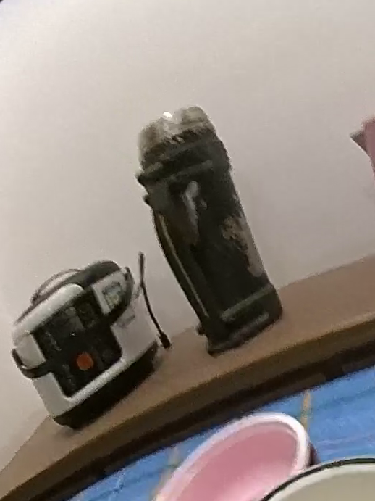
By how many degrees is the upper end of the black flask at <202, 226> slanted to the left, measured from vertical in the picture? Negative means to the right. 22
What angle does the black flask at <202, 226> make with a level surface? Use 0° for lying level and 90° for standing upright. 88°.
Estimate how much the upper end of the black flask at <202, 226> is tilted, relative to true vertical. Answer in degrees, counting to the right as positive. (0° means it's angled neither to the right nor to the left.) -2
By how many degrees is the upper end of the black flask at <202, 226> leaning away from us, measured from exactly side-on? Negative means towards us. 3
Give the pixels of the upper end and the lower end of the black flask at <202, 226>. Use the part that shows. <161, 115> and <252, 337>
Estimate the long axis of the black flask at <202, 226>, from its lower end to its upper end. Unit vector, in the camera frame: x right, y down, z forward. x=-0.44, y=-0.90, z=0.02
